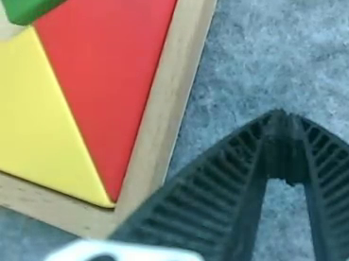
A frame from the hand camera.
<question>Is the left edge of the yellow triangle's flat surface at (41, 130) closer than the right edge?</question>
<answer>No</answer>
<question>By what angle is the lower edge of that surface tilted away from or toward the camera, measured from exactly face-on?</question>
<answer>Away from the camera by 2 degrees</answer>
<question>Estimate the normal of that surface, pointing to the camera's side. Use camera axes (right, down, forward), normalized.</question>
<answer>[-0.46, 0.06, -0.89]</answer>
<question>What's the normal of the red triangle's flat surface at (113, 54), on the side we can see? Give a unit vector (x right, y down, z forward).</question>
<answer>[-0.44, 0.05, -0.90]</answer>
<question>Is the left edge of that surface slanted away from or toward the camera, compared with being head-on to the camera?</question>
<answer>Away from the camera</answer>
